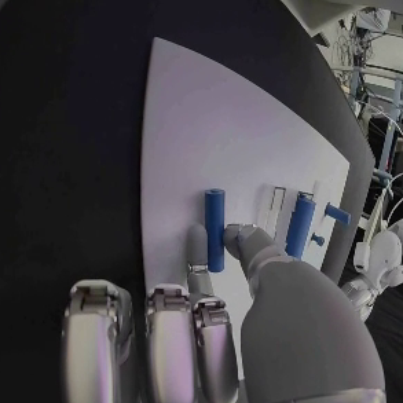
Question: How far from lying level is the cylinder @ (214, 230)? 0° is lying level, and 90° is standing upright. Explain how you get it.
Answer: Ends: lower (216, 271); upper (214, 189)
Axis, upper to lower (right, down, forward): (0.04, 0.98, 0.20)
Up: (0.55, 0.17, -0.82)
Result: 2 degrees

